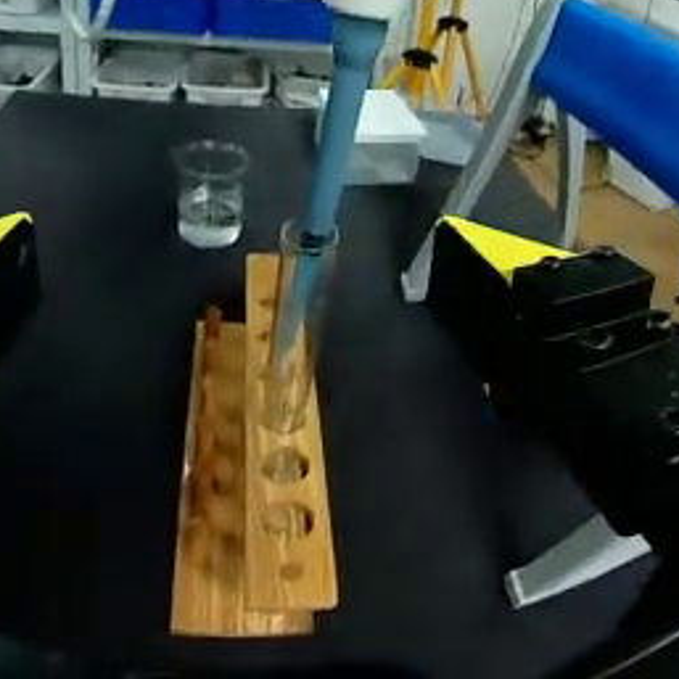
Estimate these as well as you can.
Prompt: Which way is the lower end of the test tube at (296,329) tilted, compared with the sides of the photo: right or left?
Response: left

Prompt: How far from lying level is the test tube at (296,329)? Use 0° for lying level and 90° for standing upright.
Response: 89°

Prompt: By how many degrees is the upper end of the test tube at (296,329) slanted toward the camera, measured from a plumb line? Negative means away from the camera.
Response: 0

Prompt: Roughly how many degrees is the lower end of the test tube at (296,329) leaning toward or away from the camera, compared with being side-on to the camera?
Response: away from the camera by 48°

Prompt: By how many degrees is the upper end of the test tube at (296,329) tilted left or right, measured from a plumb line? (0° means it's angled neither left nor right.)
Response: 0°

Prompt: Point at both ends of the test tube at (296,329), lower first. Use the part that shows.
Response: (277,431) and (312,225)

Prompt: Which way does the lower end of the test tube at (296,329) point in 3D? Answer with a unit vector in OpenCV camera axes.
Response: (-0.14, 0.67, 0.73)

